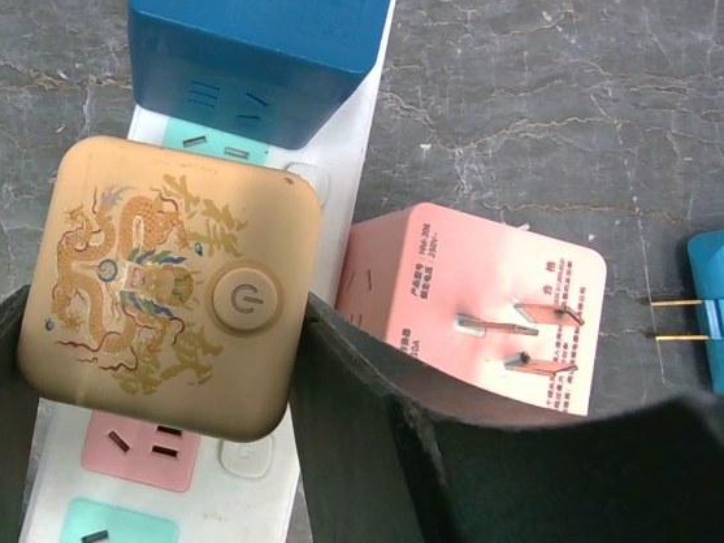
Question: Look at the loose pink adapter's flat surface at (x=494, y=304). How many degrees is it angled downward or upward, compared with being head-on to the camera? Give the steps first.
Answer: Normal (right, down, forward): x=0.38, y=-0.08, z=-0.92
Result: 2° up

